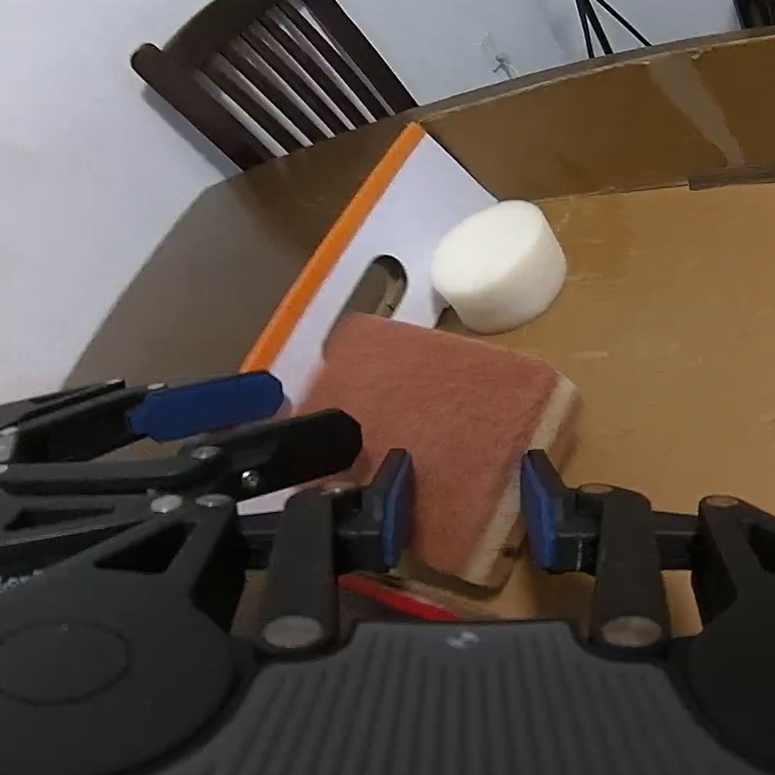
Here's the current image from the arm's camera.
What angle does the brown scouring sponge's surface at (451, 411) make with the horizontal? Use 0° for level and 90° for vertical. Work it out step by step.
Normal (right, down, forward): (-0.56, -0.43, -0.71)
Up: (-0.57, -0.54, -0.61)
Result: 8°
